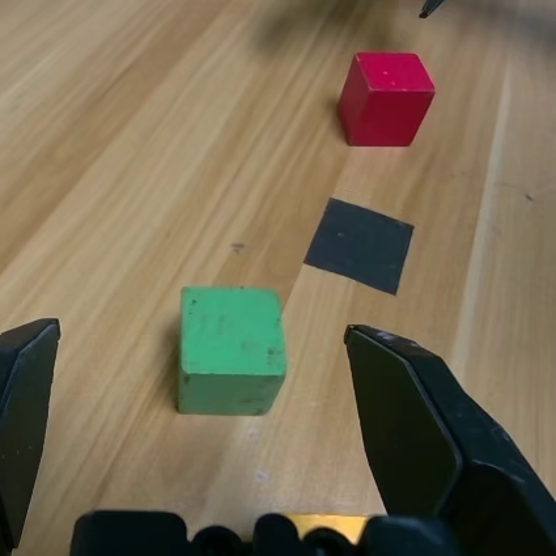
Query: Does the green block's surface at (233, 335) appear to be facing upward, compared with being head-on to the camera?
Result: yes
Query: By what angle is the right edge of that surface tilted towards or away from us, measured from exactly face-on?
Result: away by 8 deg
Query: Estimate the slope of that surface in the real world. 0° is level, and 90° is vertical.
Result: 1 deg
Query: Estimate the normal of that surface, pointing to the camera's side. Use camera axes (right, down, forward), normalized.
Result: x=0.18, y=-0.62, z=-0.76
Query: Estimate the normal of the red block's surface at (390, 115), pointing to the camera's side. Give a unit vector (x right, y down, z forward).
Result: x=0.08, y=0.81, z=-0.58
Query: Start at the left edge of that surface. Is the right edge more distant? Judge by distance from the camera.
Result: yes
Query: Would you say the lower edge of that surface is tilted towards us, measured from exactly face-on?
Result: no
